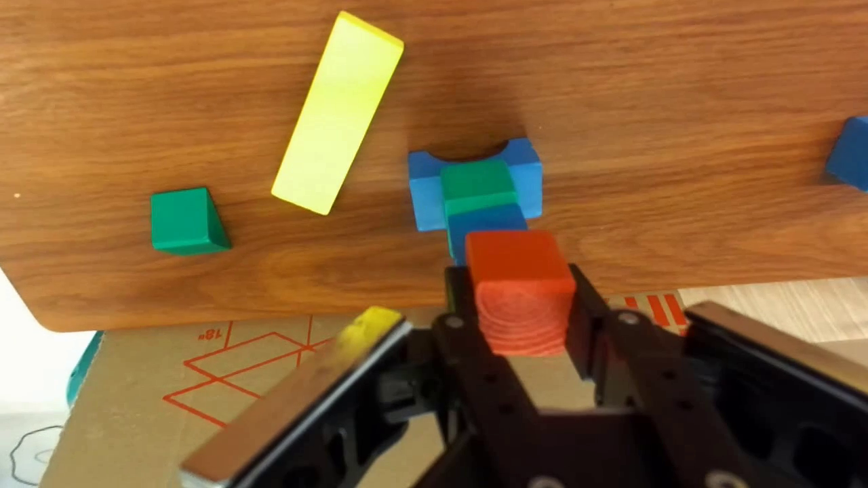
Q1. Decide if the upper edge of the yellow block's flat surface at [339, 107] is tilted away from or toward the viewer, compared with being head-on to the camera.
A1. Toward.

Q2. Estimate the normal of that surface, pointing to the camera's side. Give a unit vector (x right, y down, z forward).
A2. [0.05, 0.56, -0.83]

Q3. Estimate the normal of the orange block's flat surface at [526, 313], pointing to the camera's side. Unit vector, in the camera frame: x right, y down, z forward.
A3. [-0.02, 0.40, -0.92]

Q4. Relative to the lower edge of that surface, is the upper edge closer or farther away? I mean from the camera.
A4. Closer.

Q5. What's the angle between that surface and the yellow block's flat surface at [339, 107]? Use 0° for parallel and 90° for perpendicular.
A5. 11°.

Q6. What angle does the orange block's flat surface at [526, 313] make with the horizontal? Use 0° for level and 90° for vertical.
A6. 11°.

